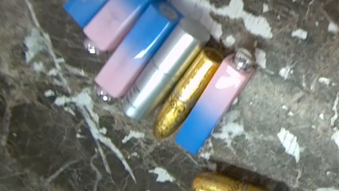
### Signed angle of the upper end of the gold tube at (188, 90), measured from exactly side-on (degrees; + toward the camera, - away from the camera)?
33

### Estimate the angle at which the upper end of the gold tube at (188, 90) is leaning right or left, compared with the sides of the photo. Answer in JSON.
{"direction": "right", "degrees": 33}

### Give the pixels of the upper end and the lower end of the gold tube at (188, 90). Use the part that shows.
(214, 49) and (158, 137)

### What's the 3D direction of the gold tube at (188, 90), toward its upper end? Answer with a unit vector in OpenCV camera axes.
x=0.41, y=-0.71, z=-0.57

